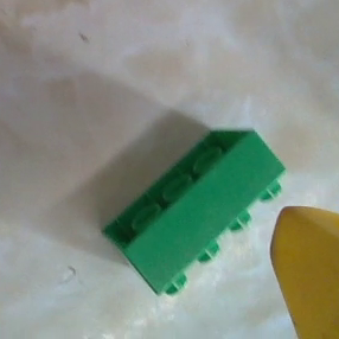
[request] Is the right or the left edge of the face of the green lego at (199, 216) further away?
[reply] the right edge
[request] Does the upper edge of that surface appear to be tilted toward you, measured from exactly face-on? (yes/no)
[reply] yes
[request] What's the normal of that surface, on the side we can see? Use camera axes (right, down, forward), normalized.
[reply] x=0.34, y=0.08, z=-0.94
